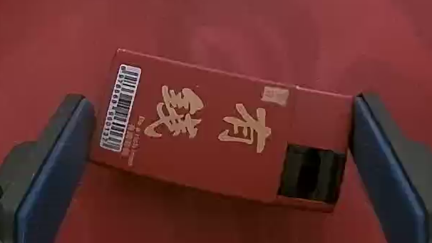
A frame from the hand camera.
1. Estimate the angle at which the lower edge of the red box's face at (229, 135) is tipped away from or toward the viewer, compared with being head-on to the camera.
2° toward
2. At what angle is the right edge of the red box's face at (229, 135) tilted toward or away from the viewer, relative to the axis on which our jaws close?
2° toward
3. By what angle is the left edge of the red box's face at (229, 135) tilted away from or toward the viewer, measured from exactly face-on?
0°
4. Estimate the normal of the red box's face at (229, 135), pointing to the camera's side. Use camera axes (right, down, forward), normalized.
(-0.03, -0.06, -1.00)
